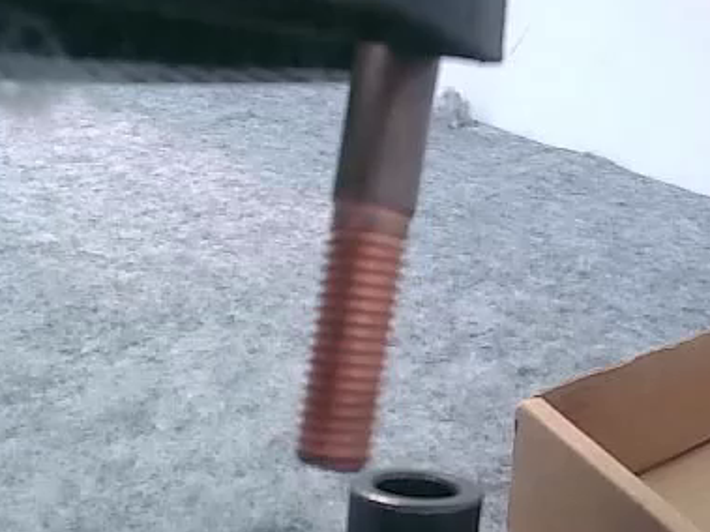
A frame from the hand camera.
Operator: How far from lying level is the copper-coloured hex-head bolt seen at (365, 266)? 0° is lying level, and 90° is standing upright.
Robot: 69°
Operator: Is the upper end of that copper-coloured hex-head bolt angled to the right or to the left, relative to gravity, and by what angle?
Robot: to the right by 8°
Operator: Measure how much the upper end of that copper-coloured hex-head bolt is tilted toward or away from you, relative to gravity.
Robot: away from me by 20°
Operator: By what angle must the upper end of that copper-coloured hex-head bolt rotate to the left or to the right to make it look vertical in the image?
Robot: turn it to the left by 9°
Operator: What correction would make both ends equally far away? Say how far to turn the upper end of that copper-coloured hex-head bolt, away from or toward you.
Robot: turn it away from me by 6°
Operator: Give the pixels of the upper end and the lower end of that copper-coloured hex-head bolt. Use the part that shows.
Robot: (398, 48) and (334, 469)
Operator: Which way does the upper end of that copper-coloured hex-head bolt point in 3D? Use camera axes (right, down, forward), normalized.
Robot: x=0.16, y=-0.98, z=-0.10
